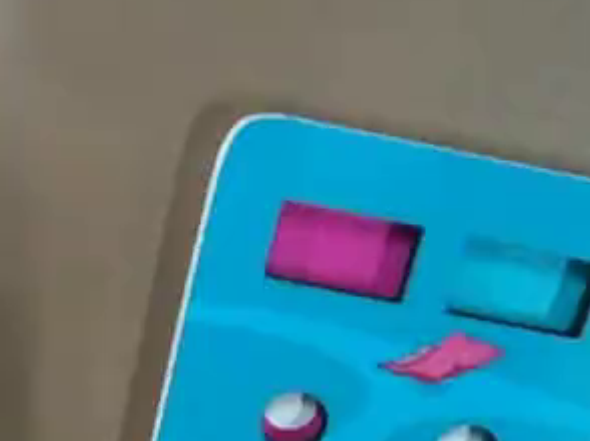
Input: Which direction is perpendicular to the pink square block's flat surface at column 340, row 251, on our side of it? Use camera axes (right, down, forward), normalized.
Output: (0.19, 0.18, -0.96)
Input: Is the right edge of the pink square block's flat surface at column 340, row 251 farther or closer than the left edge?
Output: farther
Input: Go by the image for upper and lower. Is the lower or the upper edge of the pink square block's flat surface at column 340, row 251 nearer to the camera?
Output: upper
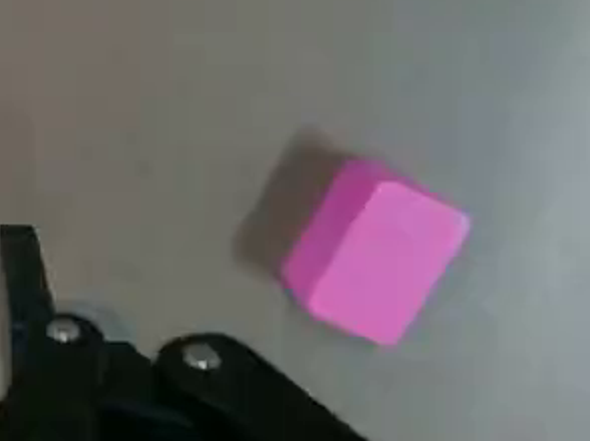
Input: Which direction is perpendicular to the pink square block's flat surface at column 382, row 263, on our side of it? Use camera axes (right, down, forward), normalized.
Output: (0.39, 0.39, -0.83)
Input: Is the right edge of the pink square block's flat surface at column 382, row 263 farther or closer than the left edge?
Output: farther
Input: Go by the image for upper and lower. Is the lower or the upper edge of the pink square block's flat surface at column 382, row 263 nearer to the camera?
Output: upper
